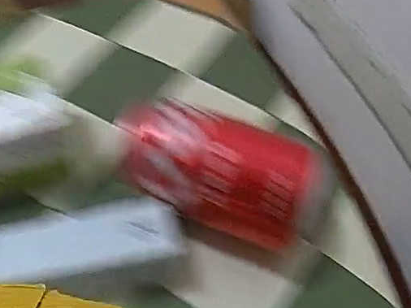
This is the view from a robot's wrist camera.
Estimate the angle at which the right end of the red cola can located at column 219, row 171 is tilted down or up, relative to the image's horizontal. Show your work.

Ends: right column 321, row 218; left column 113, row 130
Result: down by 23°

